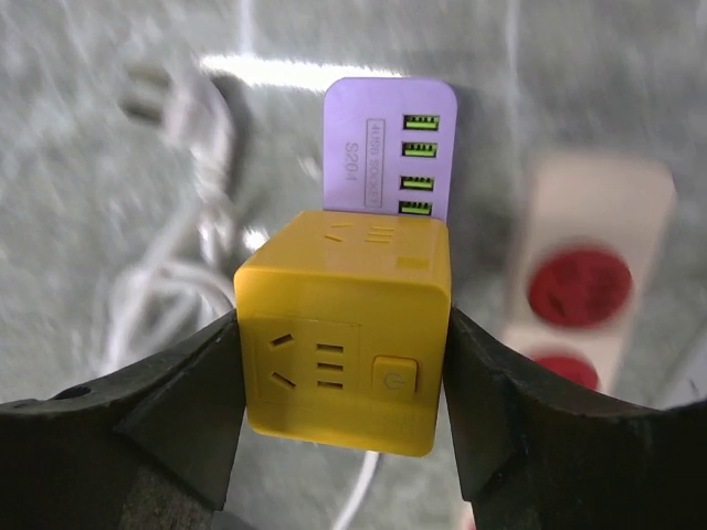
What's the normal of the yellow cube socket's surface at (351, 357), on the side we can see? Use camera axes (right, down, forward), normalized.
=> [-0.19, 0.36, -0.91]
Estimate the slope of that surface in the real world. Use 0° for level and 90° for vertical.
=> 2 degrees
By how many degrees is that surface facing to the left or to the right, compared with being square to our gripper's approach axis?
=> 10 degrees to the left
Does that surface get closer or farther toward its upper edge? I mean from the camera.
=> closer
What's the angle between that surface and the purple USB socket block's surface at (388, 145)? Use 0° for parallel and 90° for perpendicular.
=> 4 degrees
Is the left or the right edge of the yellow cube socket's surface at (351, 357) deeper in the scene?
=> the left edge
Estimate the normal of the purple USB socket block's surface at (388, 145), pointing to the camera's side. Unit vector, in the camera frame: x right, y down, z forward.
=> [-0.24, 0.32, -0.92]
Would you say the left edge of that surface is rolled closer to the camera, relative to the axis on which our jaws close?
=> no
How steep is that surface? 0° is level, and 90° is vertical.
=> 1 degree
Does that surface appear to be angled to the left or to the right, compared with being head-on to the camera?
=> to the left
